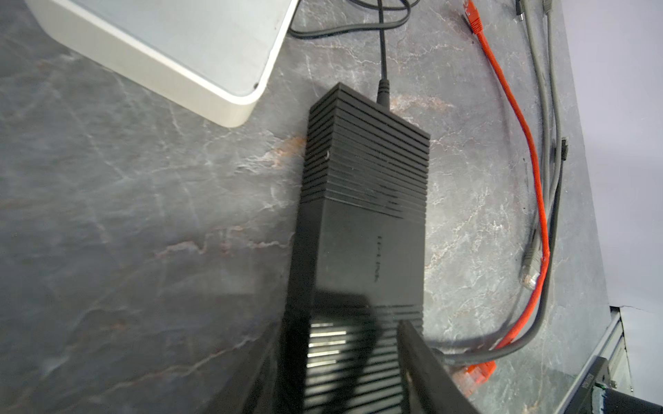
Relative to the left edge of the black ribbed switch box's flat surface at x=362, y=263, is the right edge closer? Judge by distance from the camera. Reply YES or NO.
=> NO
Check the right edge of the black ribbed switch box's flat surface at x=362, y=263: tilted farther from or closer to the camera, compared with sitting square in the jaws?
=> farther
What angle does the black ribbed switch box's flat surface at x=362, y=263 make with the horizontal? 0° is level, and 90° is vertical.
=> 1°
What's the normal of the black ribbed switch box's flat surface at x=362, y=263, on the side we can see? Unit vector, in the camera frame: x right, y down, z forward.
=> (0.52, -0.10, -0.85)
